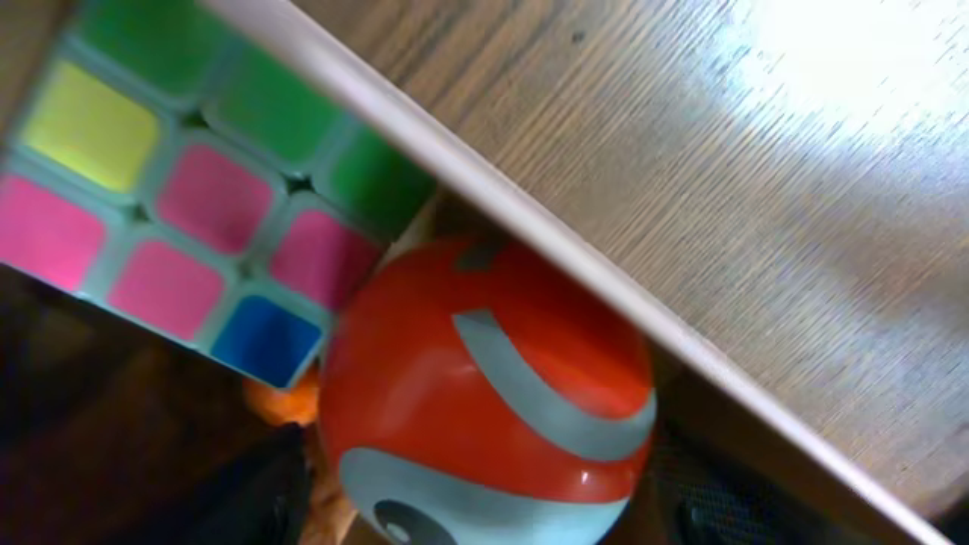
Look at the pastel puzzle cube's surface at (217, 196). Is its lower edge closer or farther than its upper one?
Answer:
farther
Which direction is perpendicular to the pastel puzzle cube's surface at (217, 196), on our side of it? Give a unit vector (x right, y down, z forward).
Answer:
[0.13, 0.36, -0.92]
